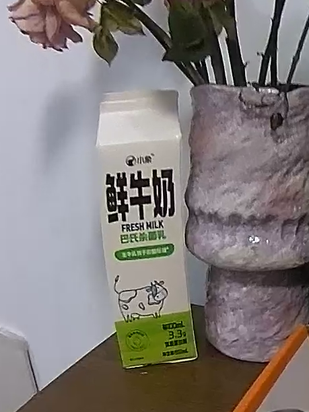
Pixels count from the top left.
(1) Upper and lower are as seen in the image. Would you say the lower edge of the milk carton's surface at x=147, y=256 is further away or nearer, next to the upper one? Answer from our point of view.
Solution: further away
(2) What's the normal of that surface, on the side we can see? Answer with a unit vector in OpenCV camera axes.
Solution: [0.01, 0.22, -0.97]
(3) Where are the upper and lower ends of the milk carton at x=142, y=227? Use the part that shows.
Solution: x=139, y=91 and x=160, y=363
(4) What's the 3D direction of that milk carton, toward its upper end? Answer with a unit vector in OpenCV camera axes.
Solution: [-0.07, -0.98, -0.20]
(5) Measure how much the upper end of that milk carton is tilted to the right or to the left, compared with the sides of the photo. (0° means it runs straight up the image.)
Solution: 5° to the left
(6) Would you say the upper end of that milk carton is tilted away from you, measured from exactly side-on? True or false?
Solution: false
